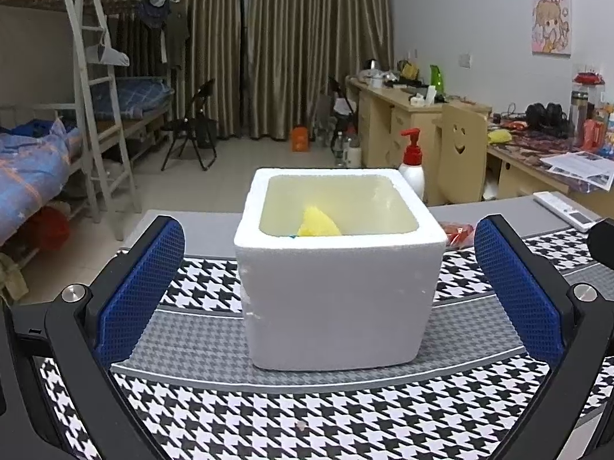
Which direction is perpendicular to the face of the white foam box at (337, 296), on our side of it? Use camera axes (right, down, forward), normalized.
[0.02, 0.49, -0.87]
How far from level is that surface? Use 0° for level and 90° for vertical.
89 degrees
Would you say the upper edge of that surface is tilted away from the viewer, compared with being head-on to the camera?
no
